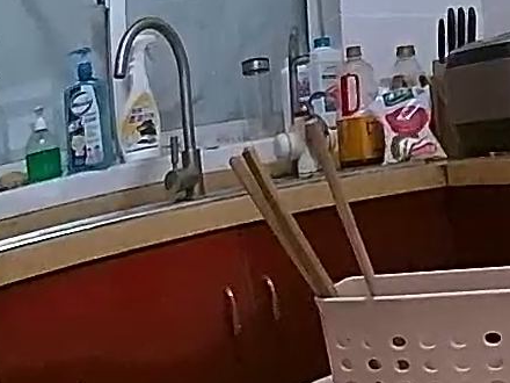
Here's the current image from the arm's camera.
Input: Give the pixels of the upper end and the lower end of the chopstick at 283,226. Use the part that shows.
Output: 237,155 and 331,297
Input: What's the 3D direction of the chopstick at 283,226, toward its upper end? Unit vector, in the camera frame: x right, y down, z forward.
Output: x=-0.56, y=-0.82, z=-0.05
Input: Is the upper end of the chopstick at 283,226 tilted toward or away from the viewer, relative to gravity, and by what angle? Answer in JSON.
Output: {"direction": "toward", "degrees": 2}
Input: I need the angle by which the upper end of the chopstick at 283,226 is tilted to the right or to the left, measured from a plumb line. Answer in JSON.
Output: {"direction": "left", "degrees": 25}
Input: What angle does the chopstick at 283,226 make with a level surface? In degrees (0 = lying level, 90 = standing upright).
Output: 65°.
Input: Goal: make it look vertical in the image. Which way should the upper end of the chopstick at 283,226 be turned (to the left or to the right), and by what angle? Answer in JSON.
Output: {"turn": "right", "degrees": 33}
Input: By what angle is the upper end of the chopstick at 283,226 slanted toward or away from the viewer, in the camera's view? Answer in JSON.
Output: {"direction": "toward", "degrees": 7}
